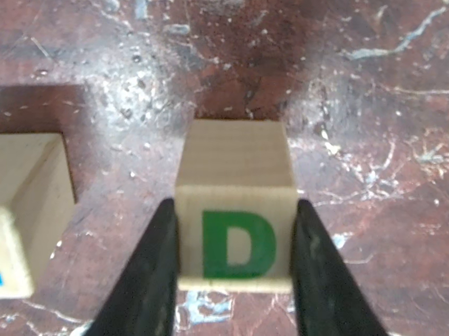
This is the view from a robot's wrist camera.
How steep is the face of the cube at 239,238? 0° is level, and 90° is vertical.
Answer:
9 deg.
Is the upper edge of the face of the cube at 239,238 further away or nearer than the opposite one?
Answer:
Nearer.
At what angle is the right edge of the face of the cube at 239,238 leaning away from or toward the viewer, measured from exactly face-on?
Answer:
0 deg.
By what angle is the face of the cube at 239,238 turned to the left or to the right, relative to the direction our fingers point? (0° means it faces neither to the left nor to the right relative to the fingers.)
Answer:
0 deg.
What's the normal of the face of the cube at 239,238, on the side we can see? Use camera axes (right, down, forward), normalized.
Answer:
[-0.04, 0.52, -0.85]
